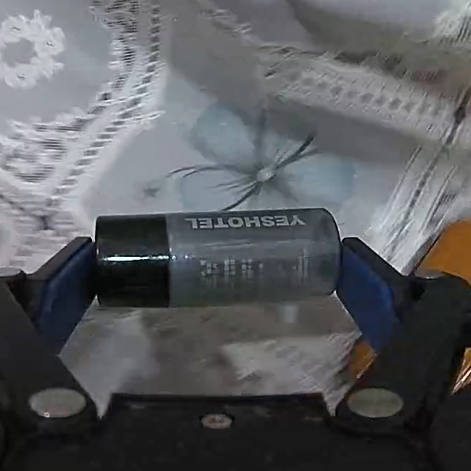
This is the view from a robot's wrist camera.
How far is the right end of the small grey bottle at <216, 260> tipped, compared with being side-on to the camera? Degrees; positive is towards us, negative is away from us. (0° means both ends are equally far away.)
-4
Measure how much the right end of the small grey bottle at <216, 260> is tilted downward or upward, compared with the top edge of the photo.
3° up.
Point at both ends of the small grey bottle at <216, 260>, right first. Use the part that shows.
<342, 251> and <89, 263>
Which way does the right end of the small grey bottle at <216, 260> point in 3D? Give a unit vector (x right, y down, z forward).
(0.99, -0.05, 0.10)
